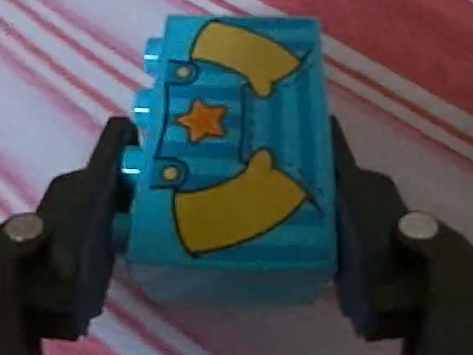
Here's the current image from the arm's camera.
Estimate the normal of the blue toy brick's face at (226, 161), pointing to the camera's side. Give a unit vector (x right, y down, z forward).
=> x=0.00, y=-0.45, z=-0.89
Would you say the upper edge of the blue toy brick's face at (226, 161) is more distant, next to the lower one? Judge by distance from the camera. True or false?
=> true
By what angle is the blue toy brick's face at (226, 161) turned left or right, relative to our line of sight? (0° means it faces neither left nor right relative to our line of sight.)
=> 1° left
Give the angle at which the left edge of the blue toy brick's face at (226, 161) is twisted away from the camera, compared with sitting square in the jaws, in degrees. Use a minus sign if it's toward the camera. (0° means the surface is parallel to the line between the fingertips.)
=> 2
